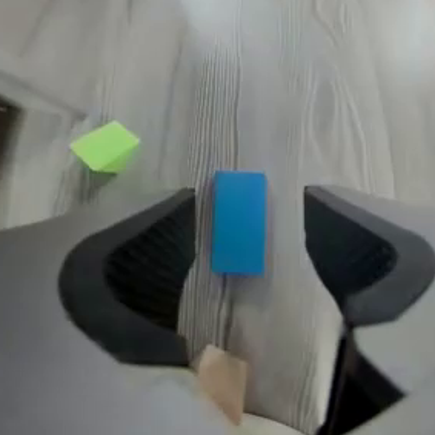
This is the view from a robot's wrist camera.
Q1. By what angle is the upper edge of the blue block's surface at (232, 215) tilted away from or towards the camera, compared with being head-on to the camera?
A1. Towards by 7°.

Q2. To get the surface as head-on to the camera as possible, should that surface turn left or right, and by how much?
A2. Turn it right by 2°.

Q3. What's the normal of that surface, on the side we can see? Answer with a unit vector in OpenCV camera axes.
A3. x=-0.10, y=0.12, z=-0.99

